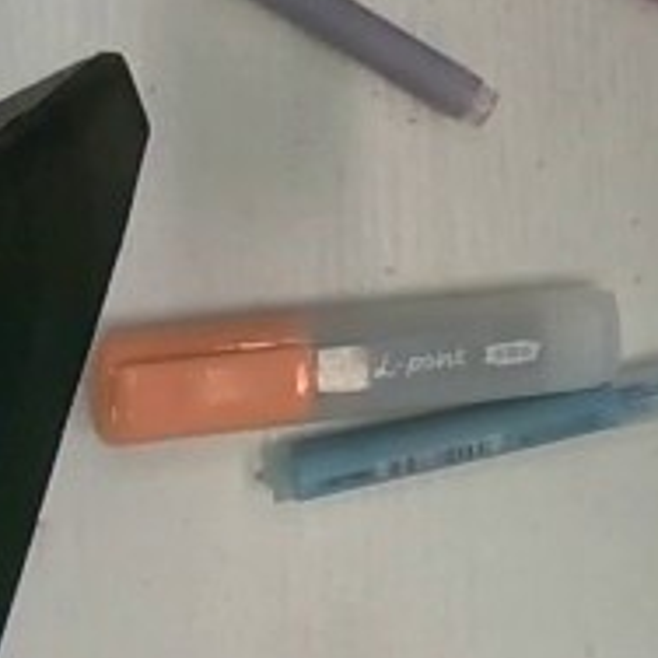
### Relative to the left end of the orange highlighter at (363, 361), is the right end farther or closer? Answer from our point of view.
farther

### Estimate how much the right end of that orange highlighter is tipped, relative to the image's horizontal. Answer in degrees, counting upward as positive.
7

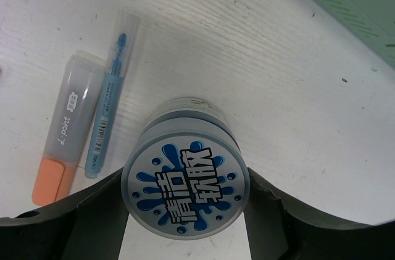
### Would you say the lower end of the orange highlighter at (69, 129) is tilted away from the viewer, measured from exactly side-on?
yes

